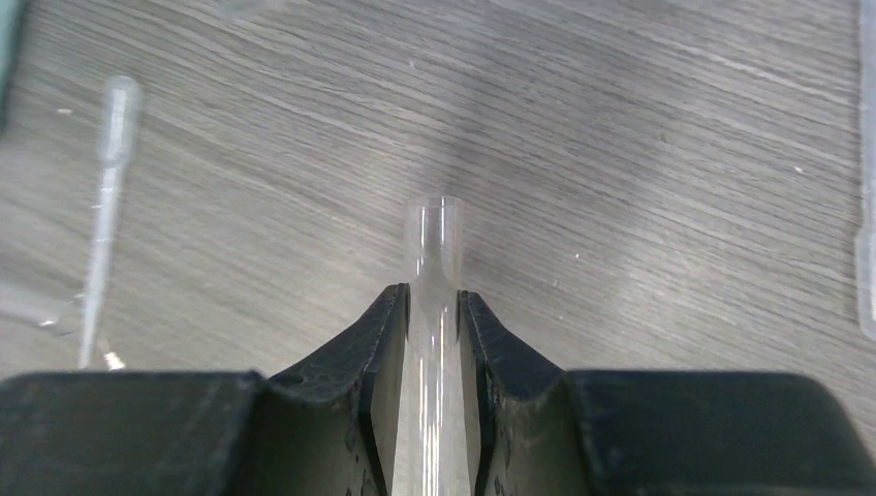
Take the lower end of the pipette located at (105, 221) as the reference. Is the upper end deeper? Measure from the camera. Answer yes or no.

No

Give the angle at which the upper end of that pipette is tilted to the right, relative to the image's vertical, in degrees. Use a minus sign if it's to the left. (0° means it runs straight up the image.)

8

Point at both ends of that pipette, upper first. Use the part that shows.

(126, 77) and (84, 368)

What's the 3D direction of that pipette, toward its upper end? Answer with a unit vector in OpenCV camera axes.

[0.34, -0.90, -0.27]

